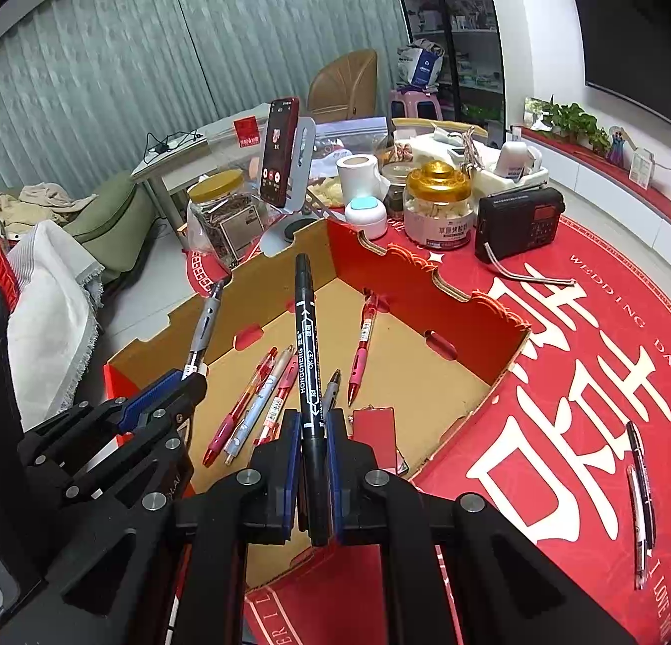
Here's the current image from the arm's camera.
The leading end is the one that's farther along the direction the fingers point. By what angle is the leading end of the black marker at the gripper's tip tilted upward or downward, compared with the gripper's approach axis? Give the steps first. Ends: upper (302, 253); lower (320, 546)
Axis, lower to upper (right, down, forward): x=-0.10, y=-0.78, z=0.61
Fingers: x=-0.07, y=-0.20, z=0.98
Result: Up by 40 deg
